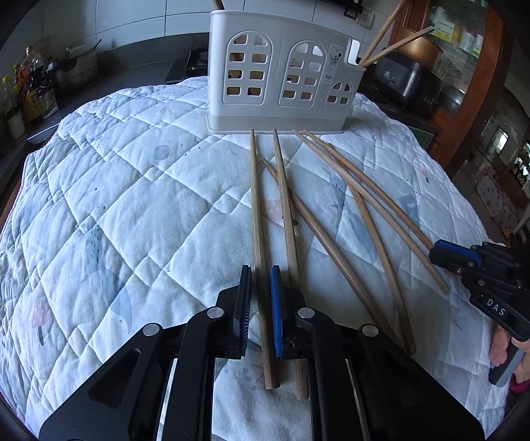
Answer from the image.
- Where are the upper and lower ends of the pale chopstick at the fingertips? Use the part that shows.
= (250, 129) and (270, 389)
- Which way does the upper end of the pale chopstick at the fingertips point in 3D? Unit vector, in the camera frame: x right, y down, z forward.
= (-0.08, -0.80, 0.60)
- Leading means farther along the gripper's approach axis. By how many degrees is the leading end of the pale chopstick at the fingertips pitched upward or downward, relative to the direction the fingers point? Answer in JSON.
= {"direction": "up", "degrees": 37}
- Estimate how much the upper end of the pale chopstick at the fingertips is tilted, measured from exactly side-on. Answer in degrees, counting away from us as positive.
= 40
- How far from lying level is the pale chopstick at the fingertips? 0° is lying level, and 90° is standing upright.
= 1°.
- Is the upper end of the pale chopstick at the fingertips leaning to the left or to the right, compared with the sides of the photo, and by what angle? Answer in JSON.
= {"direction": "left", "degrees": 4}
